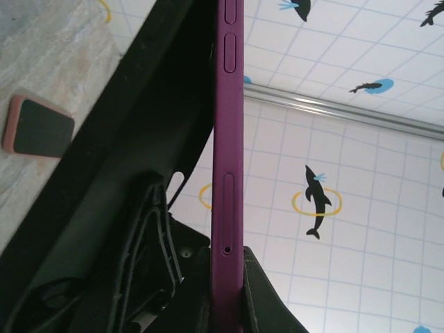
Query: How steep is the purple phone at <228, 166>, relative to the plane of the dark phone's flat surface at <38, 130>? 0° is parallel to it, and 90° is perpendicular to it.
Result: 9°
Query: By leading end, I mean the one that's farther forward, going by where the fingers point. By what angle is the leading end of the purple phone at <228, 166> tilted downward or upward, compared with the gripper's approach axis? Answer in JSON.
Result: {"direction": "up", "degrees": 54}
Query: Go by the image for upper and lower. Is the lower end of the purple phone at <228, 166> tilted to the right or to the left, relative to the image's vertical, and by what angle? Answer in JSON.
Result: {"direction": "left", "degrees": 1}
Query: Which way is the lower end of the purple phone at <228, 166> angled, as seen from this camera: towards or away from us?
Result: Towards
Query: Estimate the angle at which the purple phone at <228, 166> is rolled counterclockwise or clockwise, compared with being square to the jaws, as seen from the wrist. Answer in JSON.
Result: {"direction": "CW", "degrees": 2}
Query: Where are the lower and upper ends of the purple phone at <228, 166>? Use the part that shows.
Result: <226, 332> and <230, 0>
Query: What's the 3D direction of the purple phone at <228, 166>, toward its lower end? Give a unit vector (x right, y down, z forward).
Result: [-0.01, 0.99, -0.15]
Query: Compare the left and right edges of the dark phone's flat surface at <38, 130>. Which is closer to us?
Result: The left edge
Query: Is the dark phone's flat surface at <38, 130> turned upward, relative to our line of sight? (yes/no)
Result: No
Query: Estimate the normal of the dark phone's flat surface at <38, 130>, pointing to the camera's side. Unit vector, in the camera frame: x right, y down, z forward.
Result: [0.98, 0.18, 0.08]
